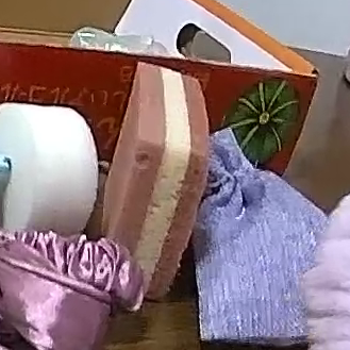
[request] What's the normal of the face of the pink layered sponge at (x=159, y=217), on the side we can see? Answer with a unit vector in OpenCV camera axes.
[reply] [0.10, 0.42, -0.90]
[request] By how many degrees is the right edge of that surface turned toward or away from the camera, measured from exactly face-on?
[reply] away by 5°
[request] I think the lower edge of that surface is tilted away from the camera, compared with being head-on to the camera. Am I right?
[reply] yep
